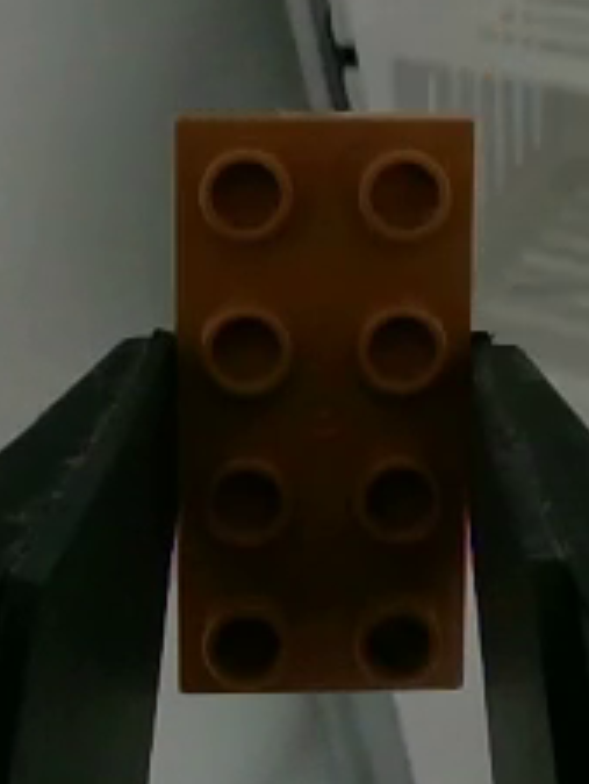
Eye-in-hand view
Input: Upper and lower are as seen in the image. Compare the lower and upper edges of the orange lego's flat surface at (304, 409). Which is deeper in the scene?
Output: Lower
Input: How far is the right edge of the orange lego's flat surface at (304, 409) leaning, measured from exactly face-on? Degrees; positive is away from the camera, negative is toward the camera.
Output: -2
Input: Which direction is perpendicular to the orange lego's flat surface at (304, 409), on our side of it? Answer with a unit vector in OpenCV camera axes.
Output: [-0.04, 0.16, -0.99]
